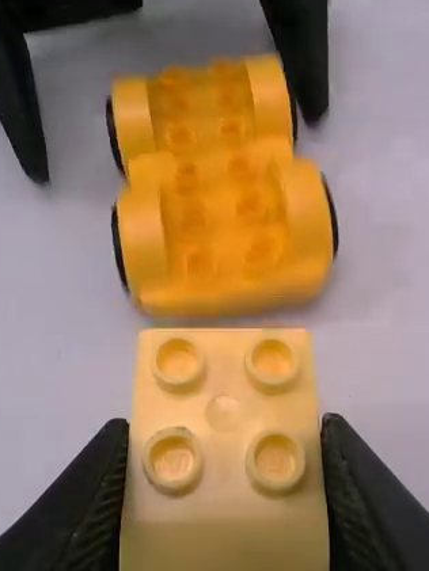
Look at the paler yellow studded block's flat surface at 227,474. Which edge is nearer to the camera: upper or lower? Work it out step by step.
Normal (right, down, forward): [-0.01, -0.48, -0.88]
Result: lower

